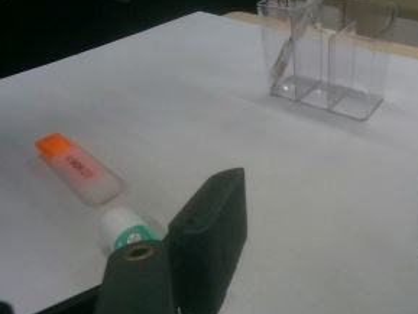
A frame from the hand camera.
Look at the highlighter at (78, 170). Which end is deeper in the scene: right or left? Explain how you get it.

Ends: left (43, 137); right (110, 199)
Axis, right to left (right, down, forward): (-0.63, -0.41, 0.66)
Result: The left end.

